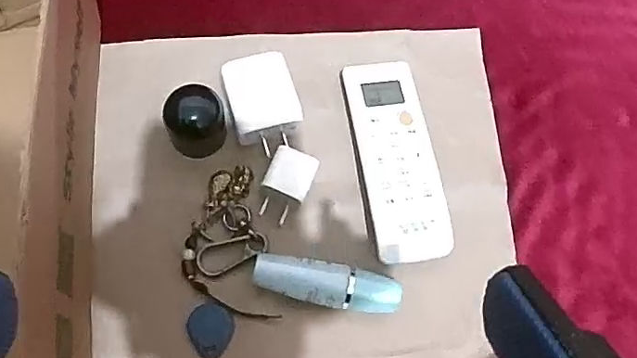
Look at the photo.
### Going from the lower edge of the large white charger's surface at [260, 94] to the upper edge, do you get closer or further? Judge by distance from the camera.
Further

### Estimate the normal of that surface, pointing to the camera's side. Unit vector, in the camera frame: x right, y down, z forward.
x=0.09, y=-0.27, z=-0.96

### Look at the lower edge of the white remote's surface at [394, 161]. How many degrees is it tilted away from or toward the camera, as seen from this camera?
Toward by 25 degrees

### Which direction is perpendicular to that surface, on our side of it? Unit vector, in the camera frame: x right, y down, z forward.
x=0.05, y=-0.38, z=-0.92

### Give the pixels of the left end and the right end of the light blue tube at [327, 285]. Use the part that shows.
[252, 269] and [401, 298]

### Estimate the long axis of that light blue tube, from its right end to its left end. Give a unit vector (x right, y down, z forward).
x=-0.98, y=-0.20, z=-0.03

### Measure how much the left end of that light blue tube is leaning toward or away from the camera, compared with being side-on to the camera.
Toward by 5 degrees

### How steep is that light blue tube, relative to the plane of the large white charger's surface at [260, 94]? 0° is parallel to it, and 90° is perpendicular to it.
0 degrees

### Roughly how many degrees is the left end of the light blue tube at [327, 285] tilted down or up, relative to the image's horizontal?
Up by 11 degrees

